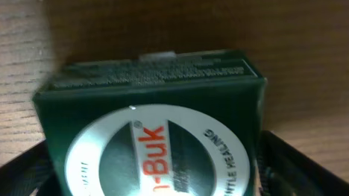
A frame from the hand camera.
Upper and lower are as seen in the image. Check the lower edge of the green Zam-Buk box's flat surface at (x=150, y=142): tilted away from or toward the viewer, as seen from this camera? away
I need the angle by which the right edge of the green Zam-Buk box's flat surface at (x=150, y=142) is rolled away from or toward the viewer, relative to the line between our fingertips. 1° away
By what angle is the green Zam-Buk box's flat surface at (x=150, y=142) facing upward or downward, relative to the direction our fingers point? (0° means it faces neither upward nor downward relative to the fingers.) 7° up
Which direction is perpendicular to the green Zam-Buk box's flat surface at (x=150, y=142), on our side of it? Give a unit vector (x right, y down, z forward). x=0.04, y=0.43, z=-0.90
